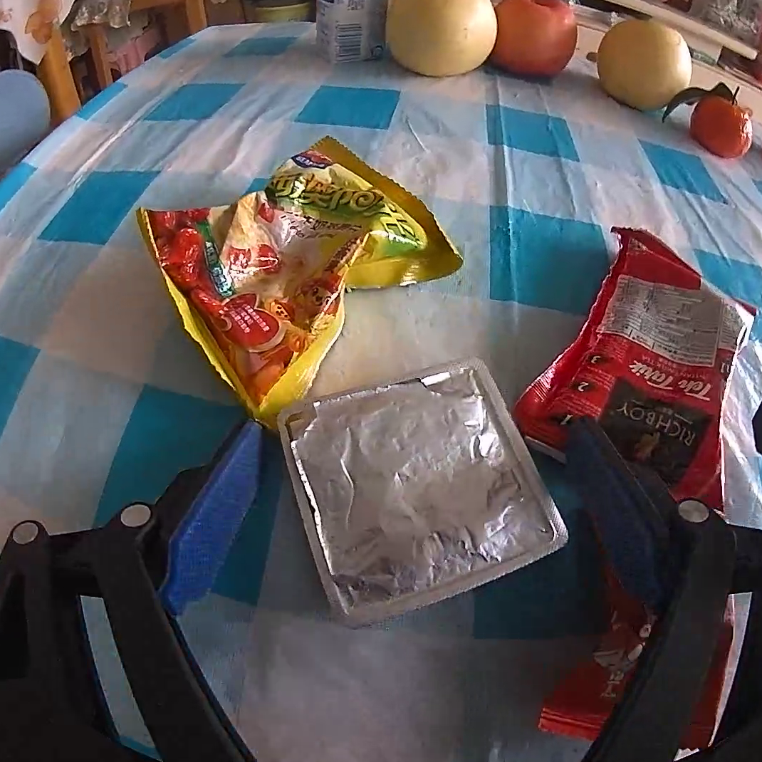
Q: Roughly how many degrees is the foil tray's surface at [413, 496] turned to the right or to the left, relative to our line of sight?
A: 4 deg right.
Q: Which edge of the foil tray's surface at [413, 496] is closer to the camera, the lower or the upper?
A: Lower.
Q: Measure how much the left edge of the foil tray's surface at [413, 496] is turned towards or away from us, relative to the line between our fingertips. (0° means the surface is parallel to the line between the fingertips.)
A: 4 deg towards.
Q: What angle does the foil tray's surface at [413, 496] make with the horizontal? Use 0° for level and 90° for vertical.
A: 1 deg.
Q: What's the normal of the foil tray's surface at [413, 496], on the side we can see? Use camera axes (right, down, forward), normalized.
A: (0.01, -0.49, -0.87)
